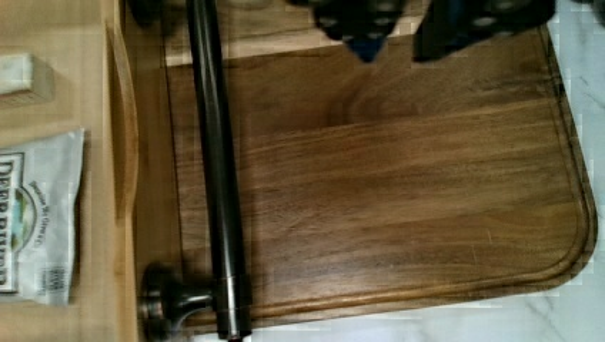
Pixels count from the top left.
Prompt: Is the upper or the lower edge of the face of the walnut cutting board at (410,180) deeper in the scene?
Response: the upper edge

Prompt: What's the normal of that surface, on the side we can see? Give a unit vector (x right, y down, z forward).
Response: x=-0.05, y=-0.21, z=-0.98

